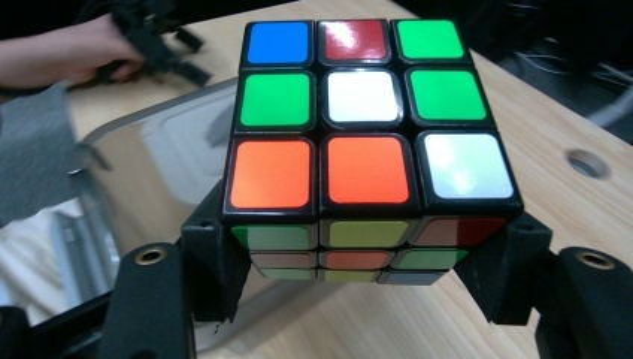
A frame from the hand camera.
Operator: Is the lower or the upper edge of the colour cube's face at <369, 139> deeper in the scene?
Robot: the upper edge
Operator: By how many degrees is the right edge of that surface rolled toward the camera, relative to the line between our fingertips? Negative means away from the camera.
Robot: 2
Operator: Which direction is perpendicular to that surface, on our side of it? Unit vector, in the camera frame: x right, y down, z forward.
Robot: x=-0.03, y=-0.44, z=-0.90
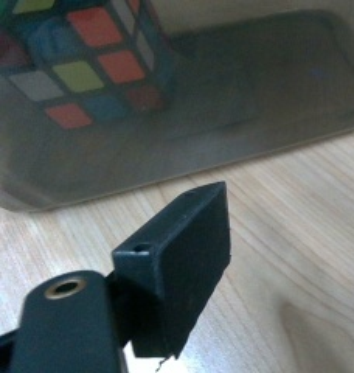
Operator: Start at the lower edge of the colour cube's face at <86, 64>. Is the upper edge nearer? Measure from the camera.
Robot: yes
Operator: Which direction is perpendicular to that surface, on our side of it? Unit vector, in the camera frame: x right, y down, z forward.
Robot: x=0.09, y=0.81, z=-0.58
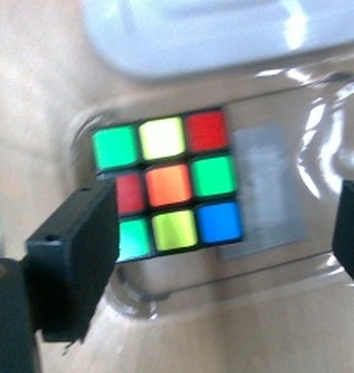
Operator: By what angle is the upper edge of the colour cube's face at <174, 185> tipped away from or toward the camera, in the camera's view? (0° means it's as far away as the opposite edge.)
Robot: 1° toward the camera
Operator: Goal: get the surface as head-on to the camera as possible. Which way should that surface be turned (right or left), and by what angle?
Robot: 0°
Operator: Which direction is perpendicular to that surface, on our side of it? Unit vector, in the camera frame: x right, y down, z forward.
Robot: x=0.00, y=0.01, z=-1.00
